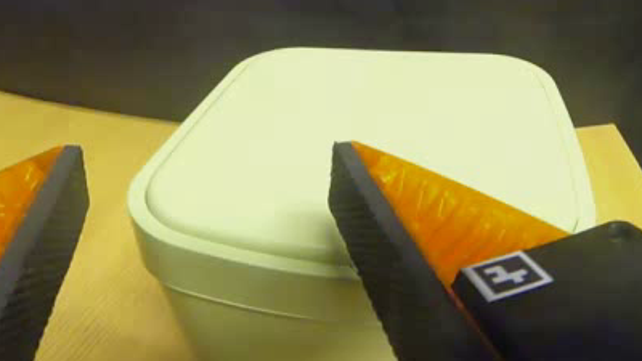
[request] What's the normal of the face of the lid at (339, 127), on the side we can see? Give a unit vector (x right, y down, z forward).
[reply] (0.02, -0.74, -0.67)
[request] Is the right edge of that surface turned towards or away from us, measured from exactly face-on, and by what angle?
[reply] 2° away.
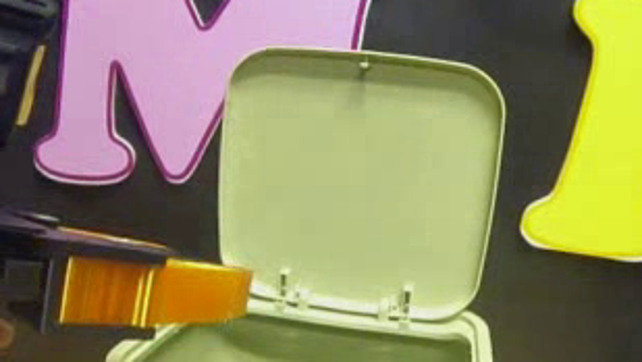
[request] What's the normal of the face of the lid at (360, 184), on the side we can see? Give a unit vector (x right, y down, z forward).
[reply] (-0.21, 0.19, -0.96)
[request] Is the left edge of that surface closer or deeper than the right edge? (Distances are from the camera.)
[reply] Deeper.
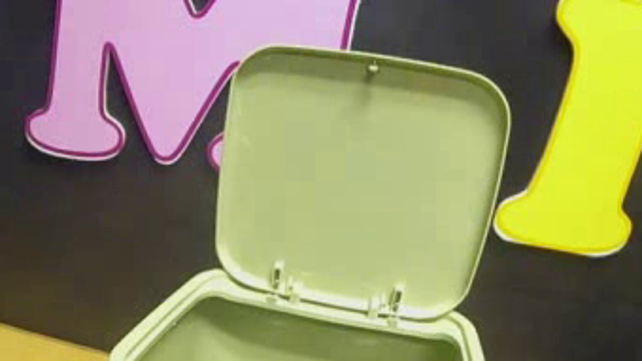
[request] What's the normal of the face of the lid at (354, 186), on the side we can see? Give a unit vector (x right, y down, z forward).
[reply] (-0.15, 0.26, -0.95)
